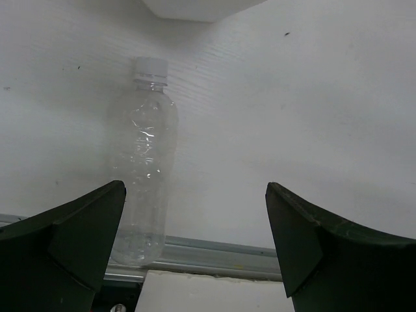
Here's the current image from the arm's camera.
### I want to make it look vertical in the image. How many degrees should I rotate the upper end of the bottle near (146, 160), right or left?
Turn it 1° left.

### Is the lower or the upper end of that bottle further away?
Lower.

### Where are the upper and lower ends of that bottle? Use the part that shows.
(149, 57) and (144, 265)

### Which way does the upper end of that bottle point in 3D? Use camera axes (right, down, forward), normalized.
(0.08, -0.97, -0.24)

